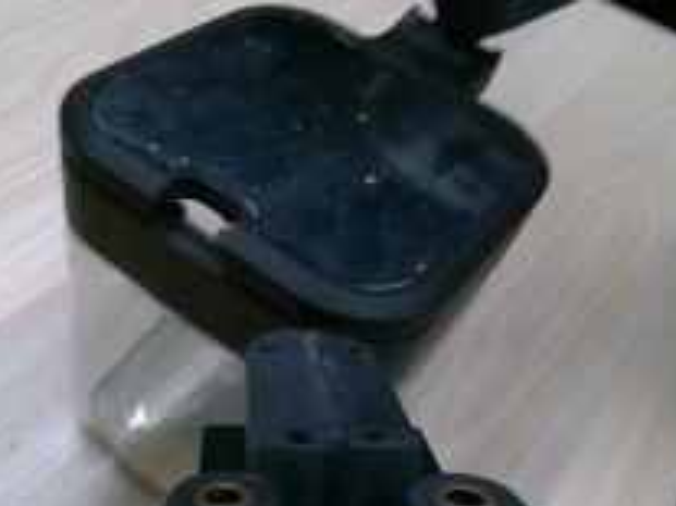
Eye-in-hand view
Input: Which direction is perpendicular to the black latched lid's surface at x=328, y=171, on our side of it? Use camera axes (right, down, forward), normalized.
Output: x=0.25, y=-0.70, z=-0.67
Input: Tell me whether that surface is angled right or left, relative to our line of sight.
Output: Right
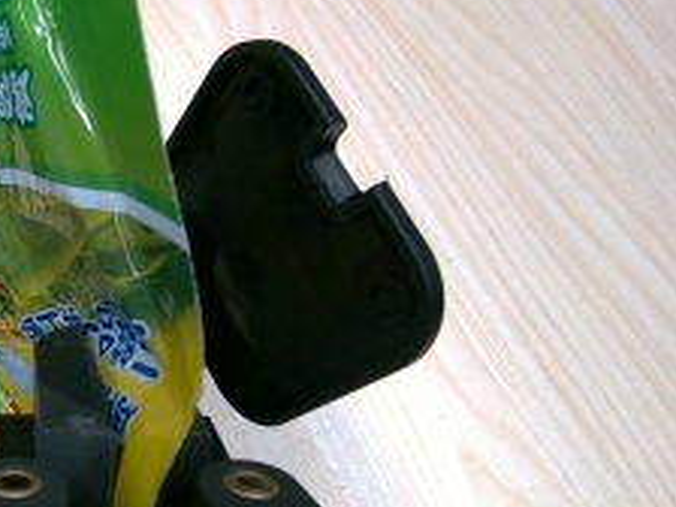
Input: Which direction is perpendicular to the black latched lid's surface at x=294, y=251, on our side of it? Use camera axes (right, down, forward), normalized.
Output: x=-0.67, y=0.21, z=-0.71
